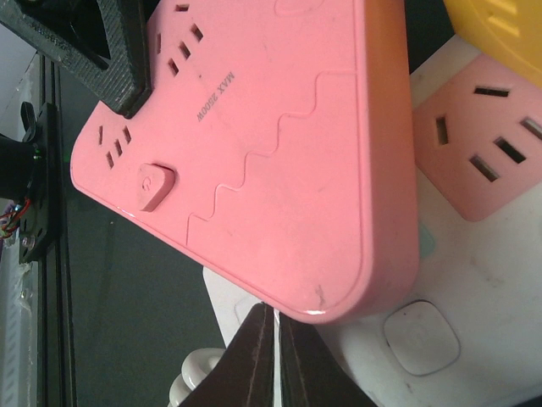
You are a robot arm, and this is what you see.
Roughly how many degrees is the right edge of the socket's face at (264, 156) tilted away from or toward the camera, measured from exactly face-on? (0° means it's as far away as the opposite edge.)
toward the camera by 41°
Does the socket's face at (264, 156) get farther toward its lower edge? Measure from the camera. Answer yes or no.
no
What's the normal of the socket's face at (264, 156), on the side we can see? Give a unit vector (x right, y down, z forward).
x=-0.62, y=-0.14, z=-0.77
